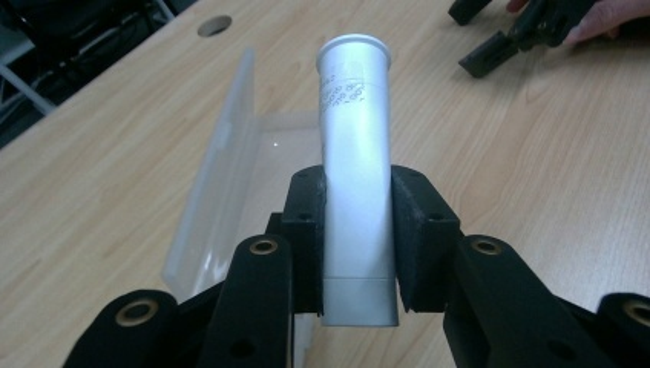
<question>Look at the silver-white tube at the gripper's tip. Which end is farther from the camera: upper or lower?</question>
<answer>upper</answer>
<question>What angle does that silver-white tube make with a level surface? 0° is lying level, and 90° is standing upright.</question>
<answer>16 deg</answer>
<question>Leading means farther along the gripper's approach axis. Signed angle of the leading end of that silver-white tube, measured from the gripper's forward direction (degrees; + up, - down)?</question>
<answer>54</answer>
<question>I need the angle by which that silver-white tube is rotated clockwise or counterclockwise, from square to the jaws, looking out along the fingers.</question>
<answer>counterclockwise by 1 deg</answer>
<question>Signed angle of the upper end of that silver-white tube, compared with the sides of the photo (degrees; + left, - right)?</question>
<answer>2</answer>
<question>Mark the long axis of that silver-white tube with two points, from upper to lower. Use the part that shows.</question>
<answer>[350, 34] and [362, 326]</answer>
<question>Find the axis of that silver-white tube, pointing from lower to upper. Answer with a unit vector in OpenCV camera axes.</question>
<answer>[-0.01, -0.95, 0.31]</answer>
